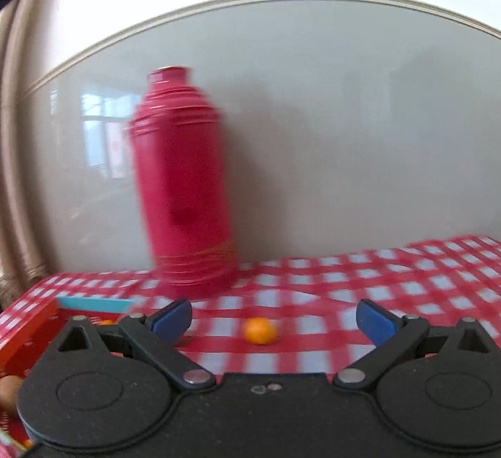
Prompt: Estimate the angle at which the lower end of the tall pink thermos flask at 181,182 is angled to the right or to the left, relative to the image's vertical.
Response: 10° right

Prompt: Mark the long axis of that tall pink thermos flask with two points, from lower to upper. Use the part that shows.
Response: 207,297 and 167,66

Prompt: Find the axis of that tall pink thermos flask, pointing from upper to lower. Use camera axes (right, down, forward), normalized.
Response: x=0.14, y=0.95, z=0.29

